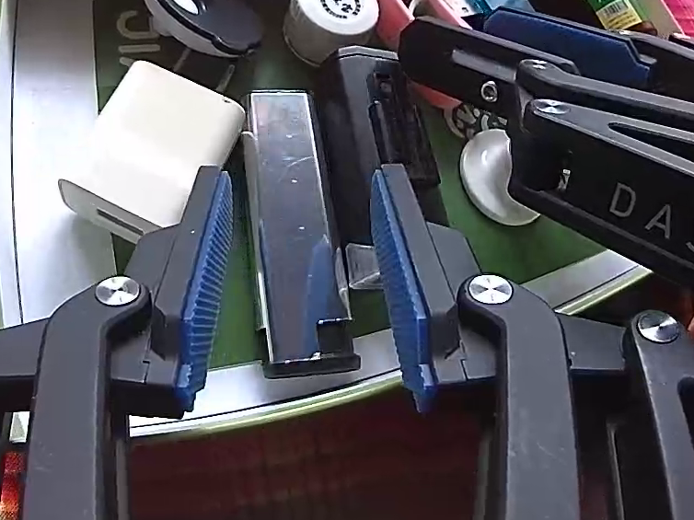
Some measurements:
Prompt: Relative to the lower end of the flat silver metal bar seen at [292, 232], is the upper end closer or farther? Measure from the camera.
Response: farther

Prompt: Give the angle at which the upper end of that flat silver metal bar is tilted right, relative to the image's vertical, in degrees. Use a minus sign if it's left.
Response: -8

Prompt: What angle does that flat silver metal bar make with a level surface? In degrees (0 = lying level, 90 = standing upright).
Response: 0°

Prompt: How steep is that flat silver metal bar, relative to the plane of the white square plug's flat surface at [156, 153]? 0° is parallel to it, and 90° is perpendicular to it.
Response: 2°

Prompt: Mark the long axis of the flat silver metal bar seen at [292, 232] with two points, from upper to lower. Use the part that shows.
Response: [274, 89] and [312, 375]

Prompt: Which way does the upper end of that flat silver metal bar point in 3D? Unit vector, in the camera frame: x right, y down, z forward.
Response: [-0.16, -0.96, 0.24]

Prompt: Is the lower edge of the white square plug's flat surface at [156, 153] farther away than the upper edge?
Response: no

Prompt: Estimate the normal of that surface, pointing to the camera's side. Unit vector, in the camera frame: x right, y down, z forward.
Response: [0.32, -0.31, -0.90]

